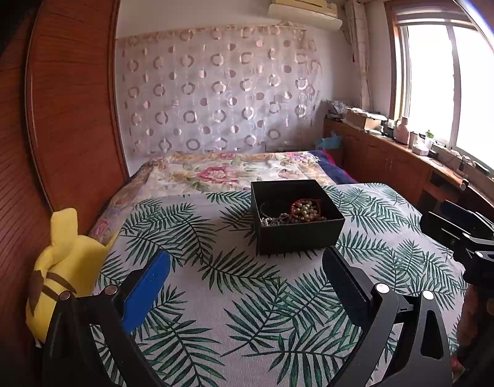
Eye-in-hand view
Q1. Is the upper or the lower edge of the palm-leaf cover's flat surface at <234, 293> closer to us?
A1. lower

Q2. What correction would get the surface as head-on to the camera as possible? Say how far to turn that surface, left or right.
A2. turn it 3° right

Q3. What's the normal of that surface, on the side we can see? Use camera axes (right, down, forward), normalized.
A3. x=-0.01, y=-0.86, z=-0.51

